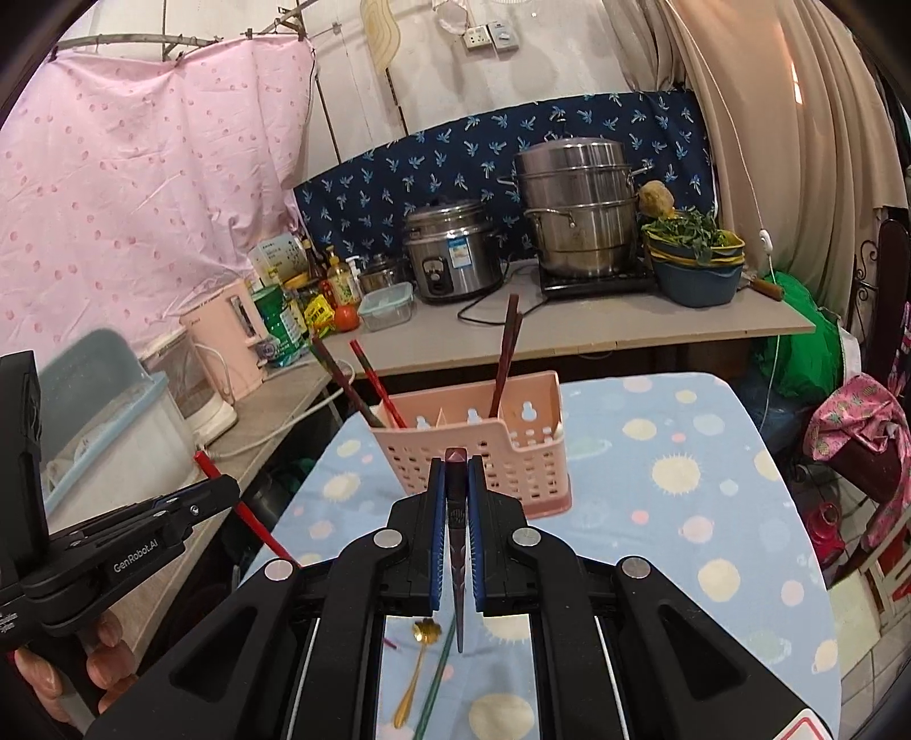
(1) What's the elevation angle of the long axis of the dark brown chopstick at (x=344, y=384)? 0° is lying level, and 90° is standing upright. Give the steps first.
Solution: Ends: lower (x=380, y=431); upper (x=309, y=336)
Axis, upper to lower (right, down, forward): x=0.48, y=0.78, z=0.40
Up: x=-0.26, y=-0.85, z=-0.46
Result: 76 degrees
